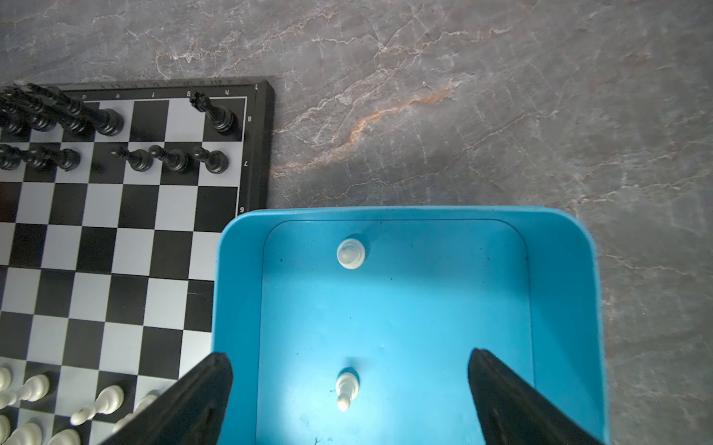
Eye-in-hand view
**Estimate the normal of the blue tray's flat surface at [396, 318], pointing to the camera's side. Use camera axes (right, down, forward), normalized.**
(-0.09, -0.09, -0.99)

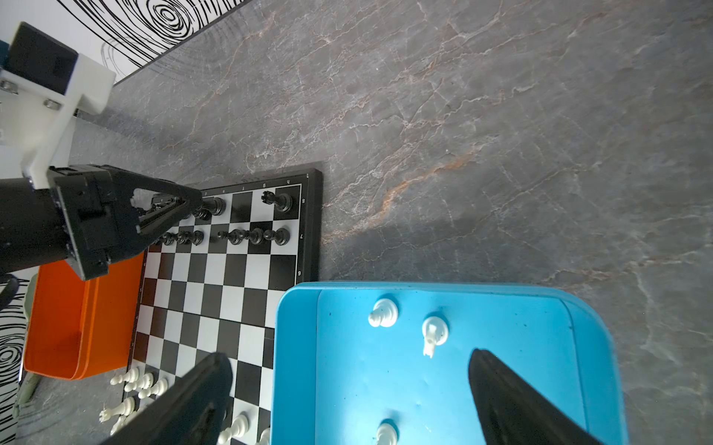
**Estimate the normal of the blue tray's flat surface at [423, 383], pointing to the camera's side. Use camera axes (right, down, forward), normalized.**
(-0.41, -0.16, -0.90)

